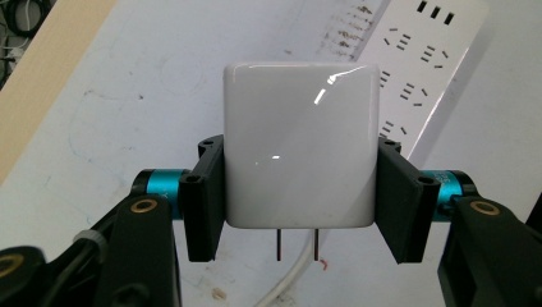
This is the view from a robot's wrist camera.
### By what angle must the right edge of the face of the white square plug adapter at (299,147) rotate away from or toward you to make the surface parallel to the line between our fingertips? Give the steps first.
Normal (right, down, forward): (-0.01, 0.12, -0.99)
Line between the fingertips: (1.00, 0.00, 0.00)
Result: Turn it away from me by 1°.

